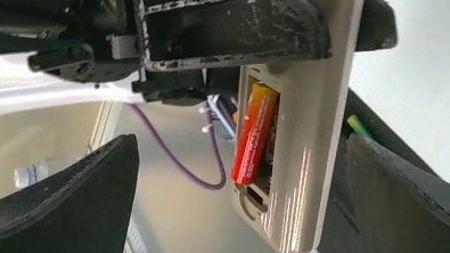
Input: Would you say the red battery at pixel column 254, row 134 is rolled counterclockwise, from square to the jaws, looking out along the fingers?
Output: No
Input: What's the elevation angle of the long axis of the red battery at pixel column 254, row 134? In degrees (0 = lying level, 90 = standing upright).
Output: 1°
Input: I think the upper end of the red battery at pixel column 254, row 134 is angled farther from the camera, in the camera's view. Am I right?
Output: No
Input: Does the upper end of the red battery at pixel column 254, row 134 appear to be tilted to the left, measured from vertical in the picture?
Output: No
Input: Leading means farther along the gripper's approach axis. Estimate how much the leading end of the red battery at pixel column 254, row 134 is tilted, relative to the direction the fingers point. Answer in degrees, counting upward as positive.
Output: 59
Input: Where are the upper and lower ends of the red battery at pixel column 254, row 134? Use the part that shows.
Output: column 268, row 85 and column 240, row 184
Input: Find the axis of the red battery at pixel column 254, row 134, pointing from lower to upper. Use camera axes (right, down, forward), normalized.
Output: x=0.22, y=-0.88, z=-0.41
